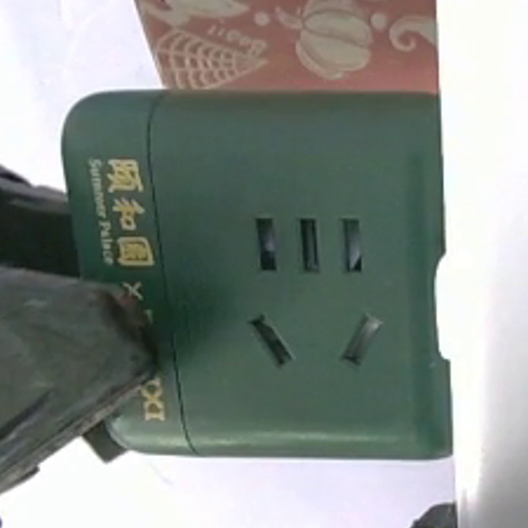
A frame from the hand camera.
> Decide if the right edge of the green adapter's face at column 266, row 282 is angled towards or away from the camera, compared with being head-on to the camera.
towards the camera
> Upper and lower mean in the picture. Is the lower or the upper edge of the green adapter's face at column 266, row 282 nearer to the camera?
the upper edge
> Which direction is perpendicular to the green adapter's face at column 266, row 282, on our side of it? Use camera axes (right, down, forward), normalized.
(-0.38, 0.13, -0.92)
